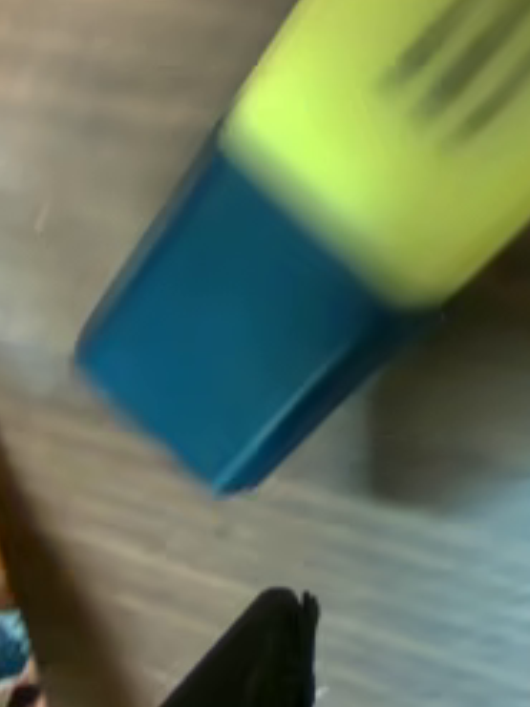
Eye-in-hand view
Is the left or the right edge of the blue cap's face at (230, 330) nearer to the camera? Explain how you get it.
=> Normal (right, down, forward): (-0.52, 0.46, -0.72)
Result: The right edge.
